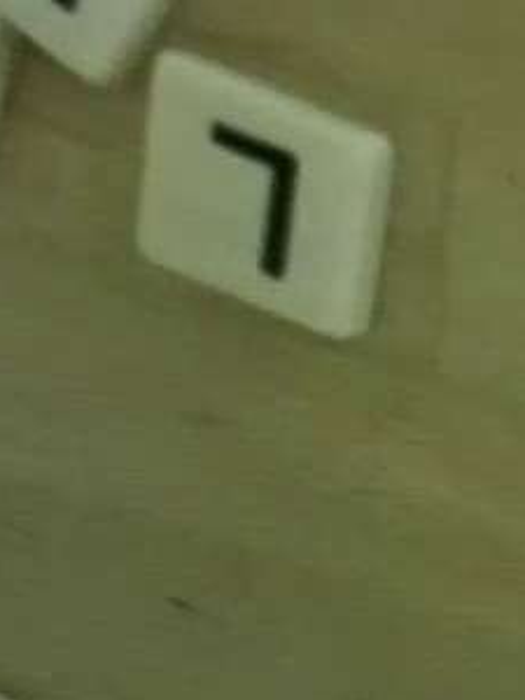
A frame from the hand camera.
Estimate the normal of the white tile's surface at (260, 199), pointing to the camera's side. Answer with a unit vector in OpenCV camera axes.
(-0.57, 0.17, -0.80)
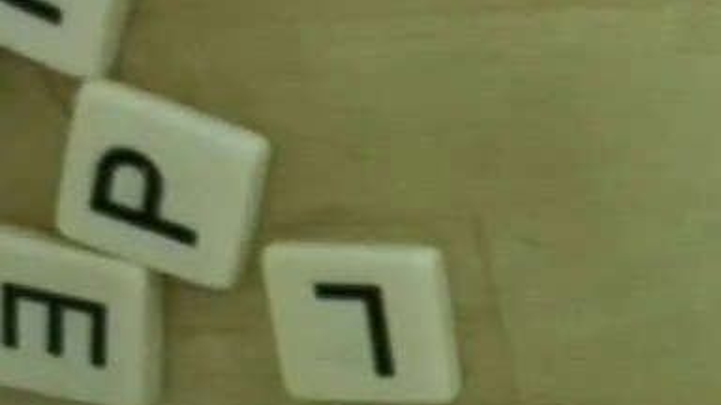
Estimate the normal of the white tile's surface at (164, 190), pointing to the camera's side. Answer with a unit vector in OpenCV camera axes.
(-0.45, 0.23, -0.86)
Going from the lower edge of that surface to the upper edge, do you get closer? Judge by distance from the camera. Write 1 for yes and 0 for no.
1
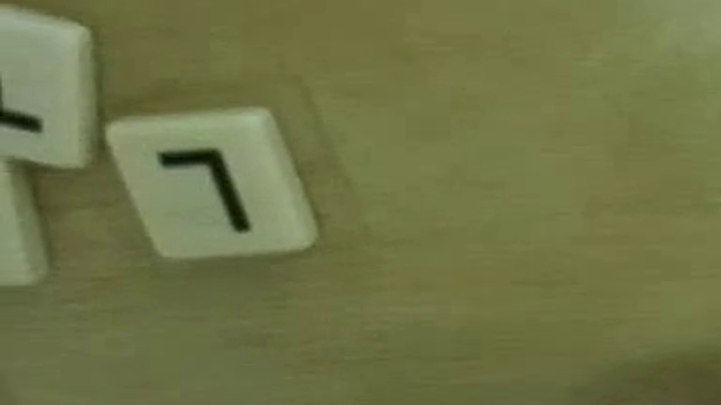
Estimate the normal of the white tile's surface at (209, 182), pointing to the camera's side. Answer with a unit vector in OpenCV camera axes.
(-0.41, 0.39, -0.82)
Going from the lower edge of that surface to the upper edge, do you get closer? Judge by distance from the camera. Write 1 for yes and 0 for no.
1
